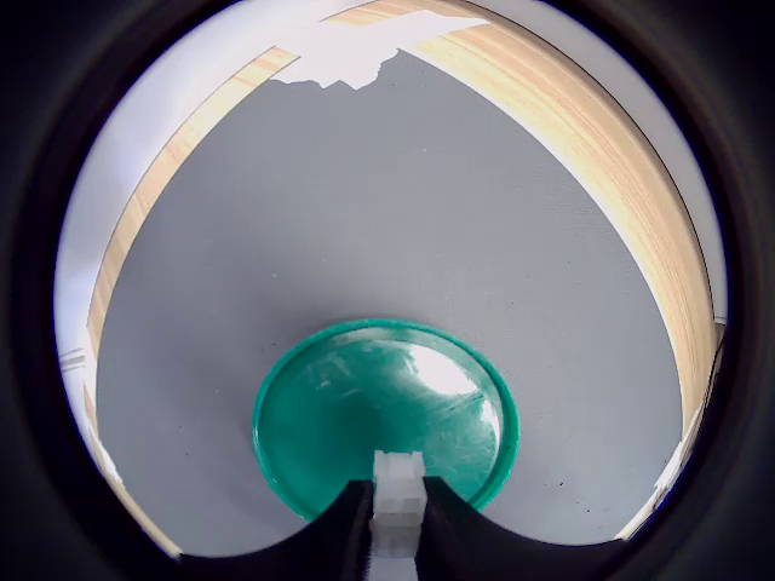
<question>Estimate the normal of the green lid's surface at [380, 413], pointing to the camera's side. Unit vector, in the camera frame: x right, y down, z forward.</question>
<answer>[-0.02, -0.04, -1.00]</answer>
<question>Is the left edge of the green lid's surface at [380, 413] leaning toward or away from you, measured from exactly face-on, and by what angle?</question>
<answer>Away by 3 degrees.</answer>
